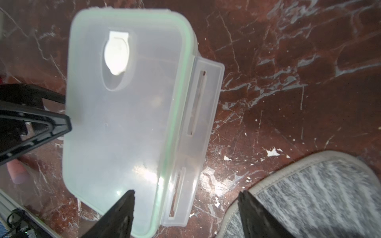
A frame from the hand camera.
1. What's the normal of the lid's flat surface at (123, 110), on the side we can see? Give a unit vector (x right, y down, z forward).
[-0.28, 0.08, -0.96]
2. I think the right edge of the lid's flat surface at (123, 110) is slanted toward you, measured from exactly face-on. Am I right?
yep
